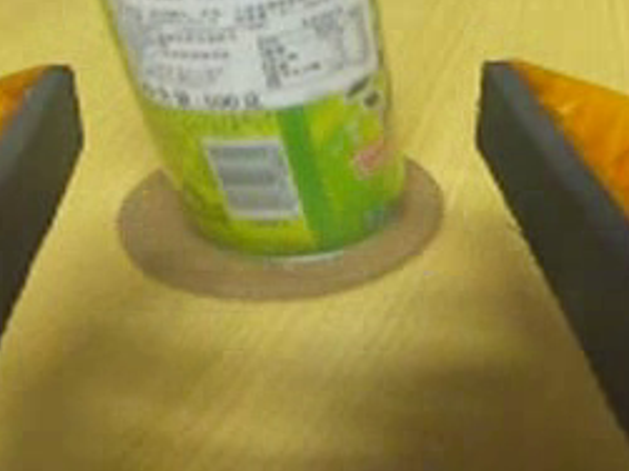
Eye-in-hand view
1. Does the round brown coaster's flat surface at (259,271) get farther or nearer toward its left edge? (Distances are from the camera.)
farther
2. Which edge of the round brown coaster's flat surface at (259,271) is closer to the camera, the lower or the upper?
lower
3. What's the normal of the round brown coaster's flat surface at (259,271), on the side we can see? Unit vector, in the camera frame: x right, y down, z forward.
(-0.16, -0.65, -0.75)
